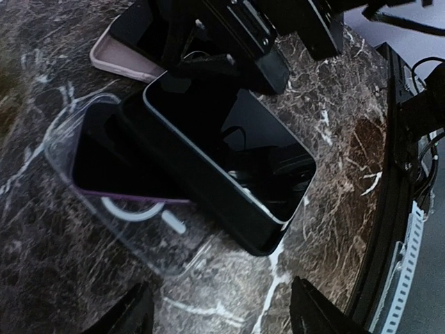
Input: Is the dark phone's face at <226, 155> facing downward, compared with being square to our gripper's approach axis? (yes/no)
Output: No
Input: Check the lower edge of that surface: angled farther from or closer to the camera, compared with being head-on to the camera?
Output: Closer to the camera
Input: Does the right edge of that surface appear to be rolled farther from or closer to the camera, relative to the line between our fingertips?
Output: Farther from the camera
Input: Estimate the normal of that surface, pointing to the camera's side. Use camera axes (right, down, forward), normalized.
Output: [0.38, -0.27, -0.88]
